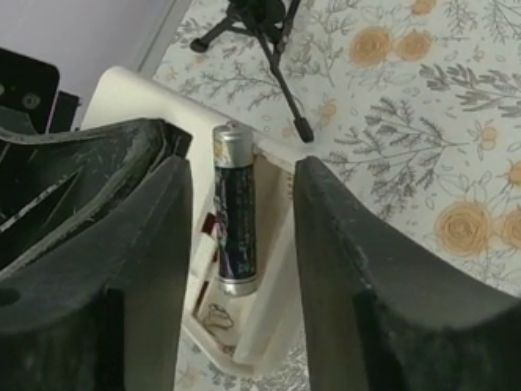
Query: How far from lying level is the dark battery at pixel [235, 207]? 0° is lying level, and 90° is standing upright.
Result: 24 degrees.
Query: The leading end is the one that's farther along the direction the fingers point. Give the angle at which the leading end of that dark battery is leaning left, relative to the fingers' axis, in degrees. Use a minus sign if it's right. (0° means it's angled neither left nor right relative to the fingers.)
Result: 1
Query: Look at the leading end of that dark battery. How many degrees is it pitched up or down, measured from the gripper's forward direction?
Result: Up by 35 degrees.
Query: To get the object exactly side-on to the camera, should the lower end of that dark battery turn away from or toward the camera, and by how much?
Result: Turn it toward the camera by 5 degrees.
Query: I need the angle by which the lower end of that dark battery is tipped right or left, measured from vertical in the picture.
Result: Right by 1 degree.
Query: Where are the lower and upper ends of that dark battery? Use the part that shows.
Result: [236, 296] and [233, 121]
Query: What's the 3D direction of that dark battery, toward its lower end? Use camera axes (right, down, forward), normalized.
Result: (0.02, 1.00, 0.07)
